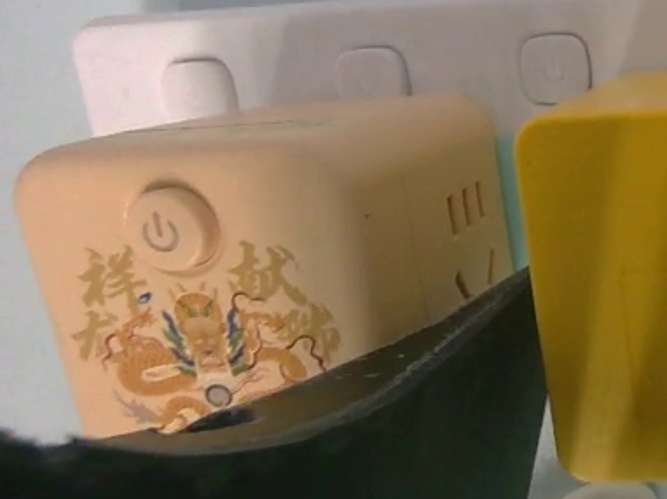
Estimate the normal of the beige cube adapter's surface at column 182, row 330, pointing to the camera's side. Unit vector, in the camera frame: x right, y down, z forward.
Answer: [-0.53, 0.26, -0.80]
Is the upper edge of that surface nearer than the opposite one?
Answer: Yes
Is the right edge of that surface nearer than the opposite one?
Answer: Yes
